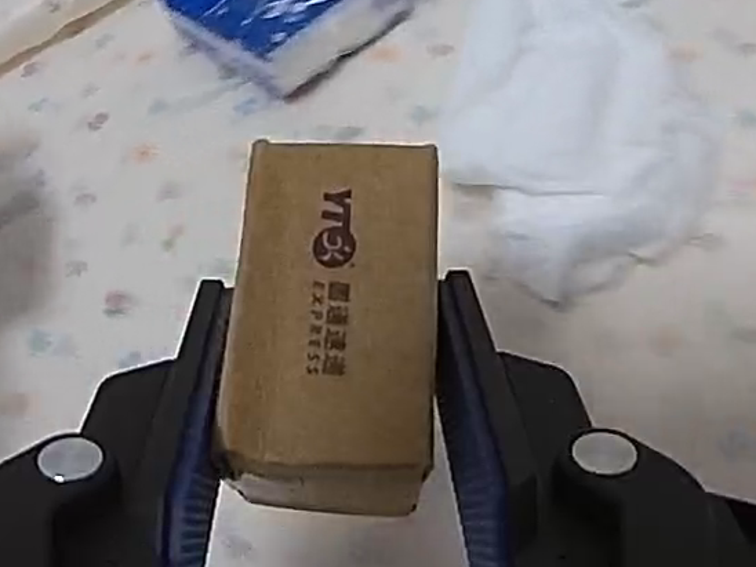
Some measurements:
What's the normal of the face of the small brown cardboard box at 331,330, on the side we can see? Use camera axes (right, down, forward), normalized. (0.05, -0.40, -0.92)
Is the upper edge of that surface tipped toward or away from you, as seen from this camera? Away.
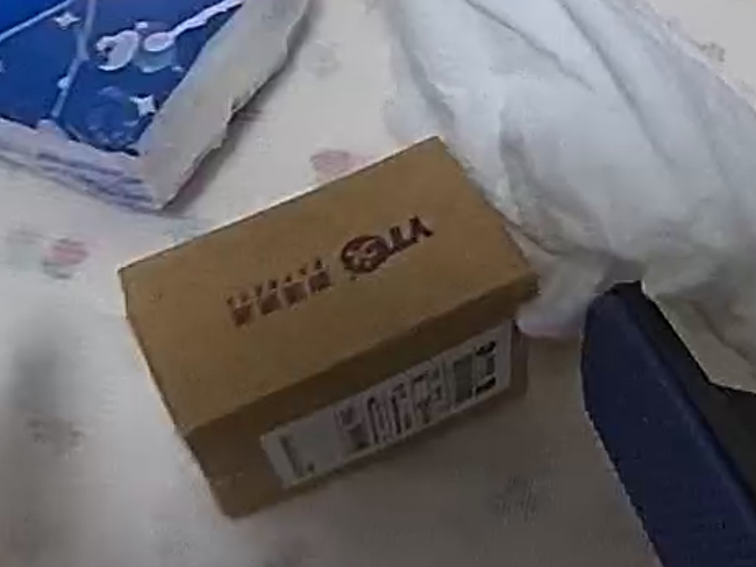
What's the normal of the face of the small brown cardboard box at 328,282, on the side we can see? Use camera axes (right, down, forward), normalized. (-0.05, -0.49, -0.87)
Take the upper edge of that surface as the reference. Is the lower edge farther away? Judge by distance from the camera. No.
